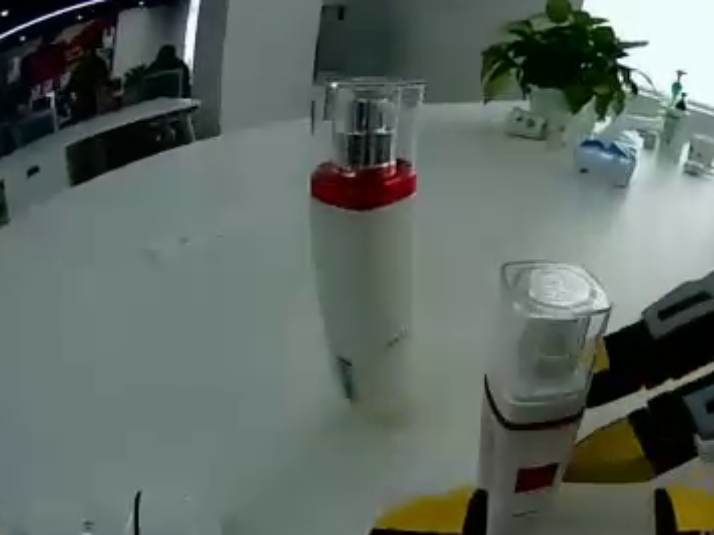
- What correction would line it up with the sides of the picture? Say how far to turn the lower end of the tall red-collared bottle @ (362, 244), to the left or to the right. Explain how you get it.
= Ends: lower (373, 410); upper (373, 79)
Result: 0 degrees.
